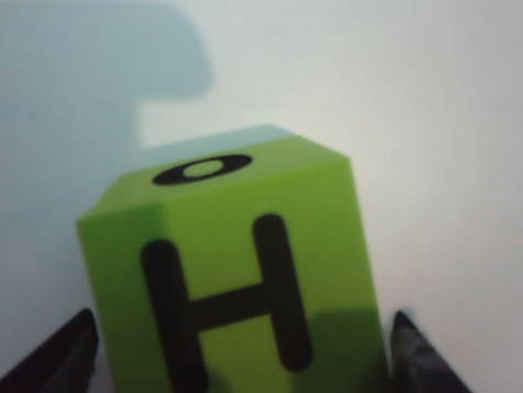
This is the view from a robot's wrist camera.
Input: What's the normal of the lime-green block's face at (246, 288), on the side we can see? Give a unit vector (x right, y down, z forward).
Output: [0.04, 0.21, -0.98]
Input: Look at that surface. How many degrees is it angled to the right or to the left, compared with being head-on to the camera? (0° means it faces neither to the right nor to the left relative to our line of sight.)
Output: 1° to the right
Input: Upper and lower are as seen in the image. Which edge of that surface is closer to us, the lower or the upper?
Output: the upper edge
